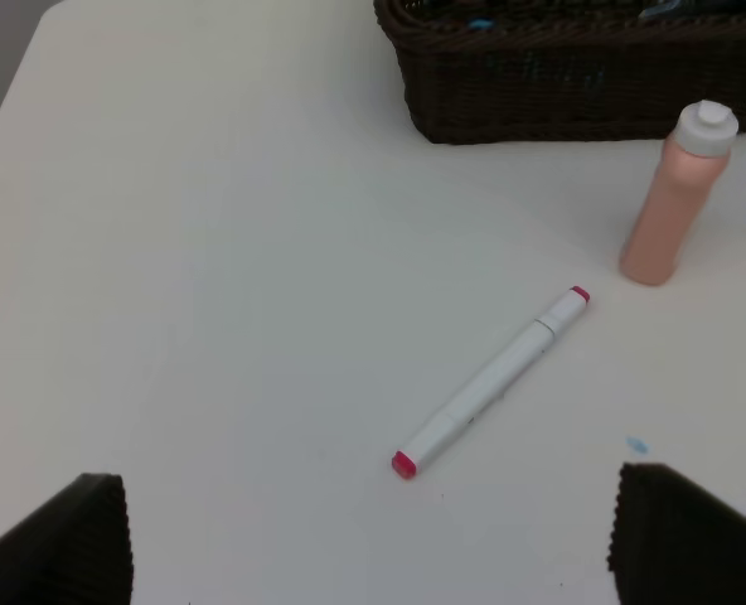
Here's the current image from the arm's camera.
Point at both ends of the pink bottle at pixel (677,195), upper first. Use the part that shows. (718,103) and (639,281)
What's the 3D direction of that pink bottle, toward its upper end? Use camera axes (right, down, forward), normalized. (0.07, -0.70, -0.71)
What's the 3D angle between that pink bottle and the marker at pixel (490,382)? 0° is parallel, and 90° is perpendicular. 80°
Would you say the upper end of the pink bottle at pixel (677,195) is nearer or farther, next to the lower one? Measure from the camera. nearer
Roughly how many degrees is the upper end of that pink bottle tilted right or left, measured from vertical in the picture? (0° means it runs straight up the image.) 24° right
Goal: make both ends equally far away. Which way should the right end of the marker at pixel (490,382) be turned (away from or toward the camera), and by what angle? turn it 27° toward the camera
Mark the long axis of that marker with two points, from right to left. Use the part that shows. (585,290) and (397,472)
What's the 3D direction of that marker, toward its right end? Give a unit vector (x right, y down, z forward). (0.70, -0.59, 0.40)
